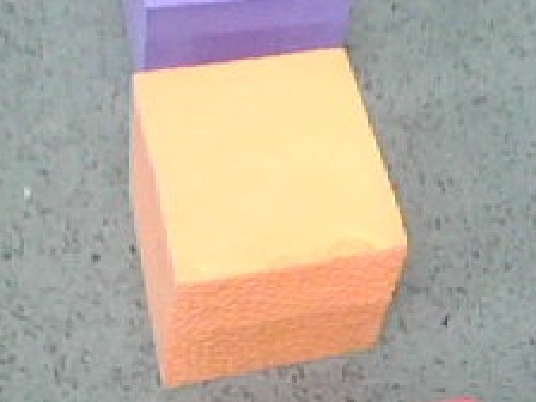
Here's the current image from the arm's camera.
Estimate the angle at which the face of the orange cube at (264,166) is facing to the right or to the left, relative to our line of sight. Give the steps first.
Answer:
Normal (right, down, forward): [0.09, -0.48, -0.87]
Result: right by 6°
